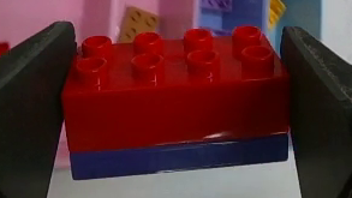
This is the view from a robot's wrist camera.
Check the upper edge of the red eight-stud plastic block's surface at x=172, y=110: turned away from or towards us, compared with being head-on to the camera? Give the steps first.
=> Normal (right, down, forward): (0.06, 0.51, -0.86)
Result: towards us
